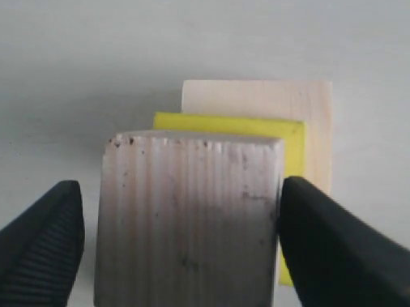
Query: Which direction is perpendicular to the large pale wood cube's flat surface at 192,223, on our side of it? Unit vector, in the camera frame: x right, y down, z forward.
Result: [-0.08, 0.04, -1.00]
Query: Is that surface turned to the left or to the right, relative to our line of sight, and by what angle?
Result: Left by 7 degrees.
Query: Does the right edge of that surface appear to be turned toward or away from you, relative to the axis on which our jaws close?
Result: Toward.
